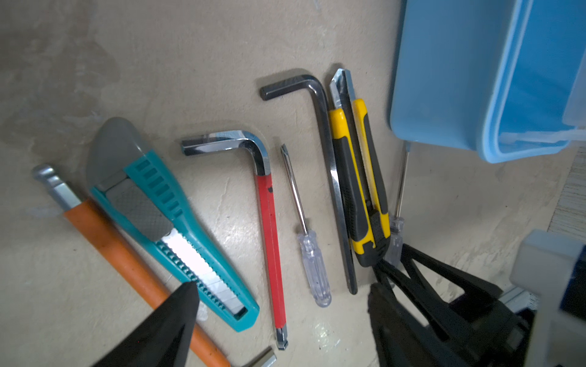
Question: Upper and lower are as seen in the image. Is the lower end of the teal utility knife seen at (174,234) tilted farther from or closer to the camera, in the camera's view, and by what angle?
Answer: 31 deg farther from the camera

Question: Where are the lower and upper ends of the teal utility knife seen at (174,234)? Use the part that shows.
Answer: (252,325) and (85,129)

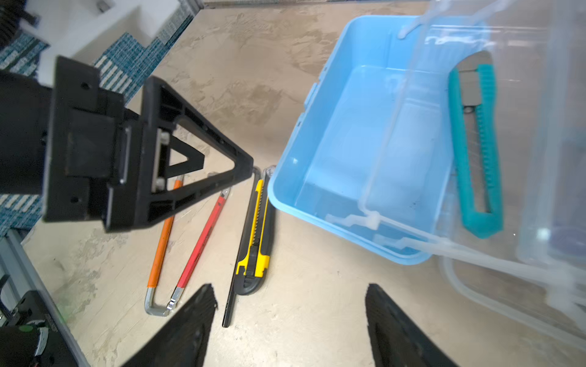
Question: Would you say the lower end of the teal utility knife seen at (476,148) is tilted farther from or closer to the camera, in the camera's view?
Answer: closer to the camera

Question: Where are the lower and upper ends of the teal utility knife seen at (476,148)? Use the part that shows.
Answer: (480,238) and (471,54)

